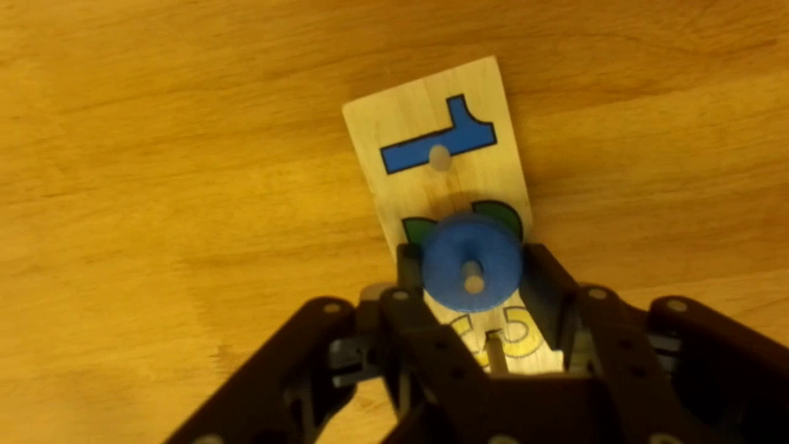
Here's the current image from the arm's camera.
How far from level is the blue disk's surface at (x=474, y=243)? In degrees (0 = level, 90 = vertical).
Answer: 8 degrees.
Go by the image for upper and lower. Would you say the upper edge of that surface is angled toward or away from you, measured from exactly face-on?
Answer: Toward.
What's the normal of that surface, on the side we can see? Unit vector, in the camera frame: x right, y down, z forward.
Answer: x=-0.07, y=0.23, z=-0.97
